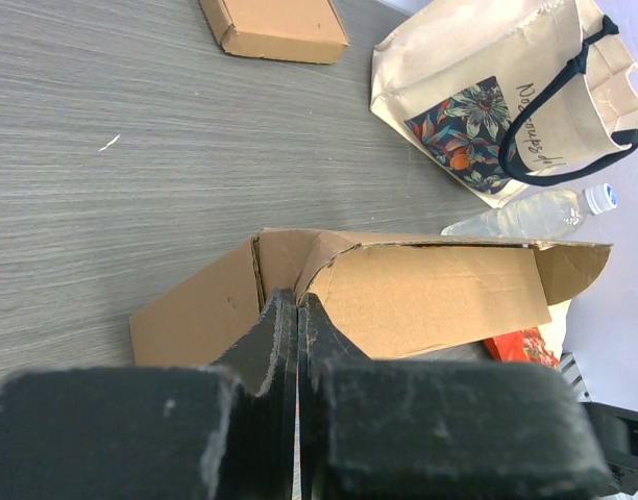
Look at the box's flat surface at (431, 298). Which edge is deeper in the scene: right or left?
Right

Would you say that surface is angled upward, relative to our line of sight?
Yes

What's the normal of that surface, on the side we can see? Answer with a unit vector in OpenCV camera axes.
x=0.60, y=-0.27, z=-0.75

